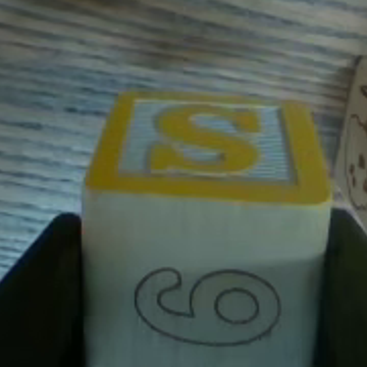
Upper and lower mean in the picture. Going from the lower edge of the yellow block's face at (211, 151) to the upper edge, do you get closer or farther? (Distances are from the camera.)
farther
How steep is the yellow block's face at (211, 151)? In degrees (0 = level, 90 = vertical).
83°
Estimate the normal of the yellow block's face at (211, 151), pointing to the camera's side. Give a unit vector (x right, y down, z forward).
x=0.07, y=-0.84, z=-0.54
